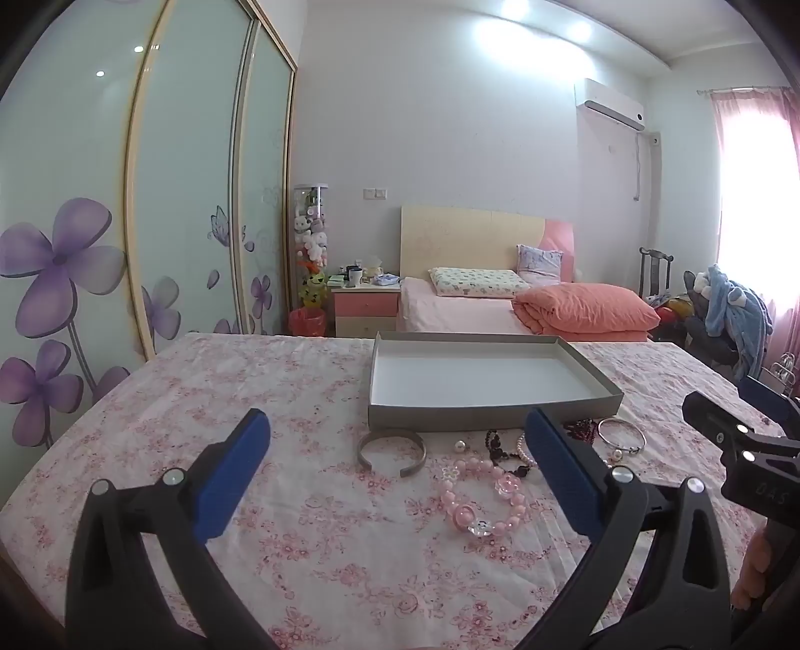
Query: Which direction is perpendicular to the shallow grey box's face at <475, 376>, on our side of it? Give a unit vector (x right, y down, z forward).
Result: x=0.03, y=-0.93, z=-0.37
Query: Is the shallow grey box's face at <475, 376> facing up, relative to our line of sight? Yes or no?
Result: yes
